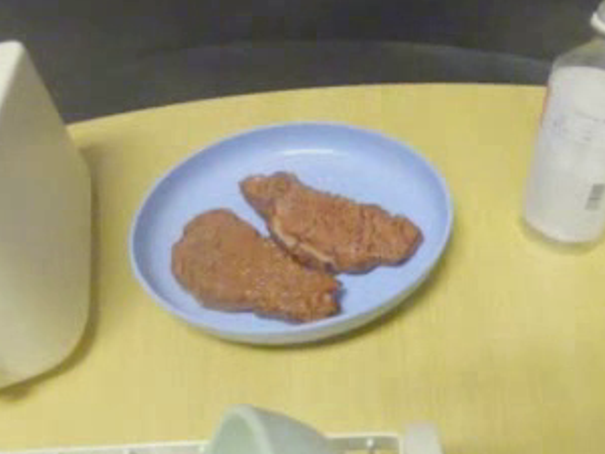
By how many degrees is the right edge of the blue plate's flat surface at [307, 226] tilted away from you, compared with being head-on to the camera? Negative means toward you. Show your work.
Normal (right, down, forward): [-0.13, -0.68, -0.72]
Result: -10
